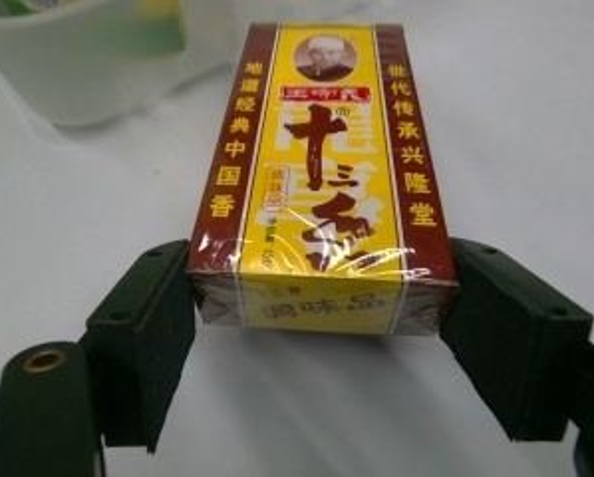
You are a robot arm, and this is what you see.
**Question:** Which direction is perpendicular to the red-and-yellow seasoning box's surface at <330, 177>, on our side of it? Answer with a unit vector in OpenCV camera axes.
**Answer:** [0.01, -0.54, -0.84]

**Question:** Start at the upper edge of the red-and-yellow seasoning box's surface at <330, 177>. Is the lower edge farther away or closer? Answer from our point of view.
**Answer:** Closer.

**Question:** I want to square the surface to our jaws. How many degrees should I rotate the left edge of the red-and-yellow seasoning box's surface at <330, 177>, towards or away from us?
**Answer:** Turn it 2° towards us.

